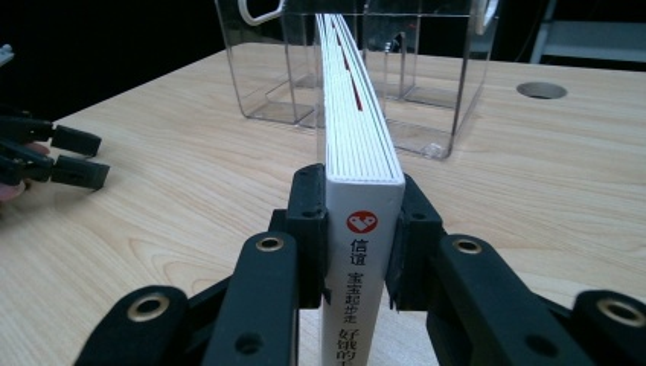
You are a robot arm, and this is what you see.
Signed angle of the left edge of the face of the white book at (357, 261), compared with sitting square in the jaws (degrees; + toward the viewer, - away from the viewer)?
0
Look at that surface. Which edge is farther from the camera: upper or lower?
lower
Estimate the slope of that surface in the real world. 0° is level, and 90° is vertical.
84°
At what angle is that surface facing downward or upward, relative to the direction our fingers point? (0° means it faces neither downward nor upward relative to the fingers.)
down by 13°
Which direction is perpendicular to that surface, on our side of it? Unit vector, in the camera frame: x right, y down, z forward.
(0.01, 0.52, -0.86)
